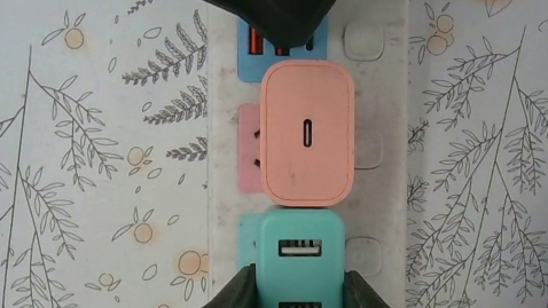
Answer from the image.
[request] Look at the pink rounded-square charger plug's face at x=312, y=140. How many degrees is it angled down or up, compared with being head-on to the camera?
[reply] 8° up
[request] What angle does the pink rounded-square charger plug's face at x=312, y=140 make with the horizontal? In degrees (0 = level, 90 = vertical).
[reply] 1°
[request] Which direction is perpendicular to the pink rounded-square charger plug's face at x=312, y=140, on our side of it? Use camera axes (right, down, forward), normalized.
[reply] (-0.01, -0.11, -0.99)
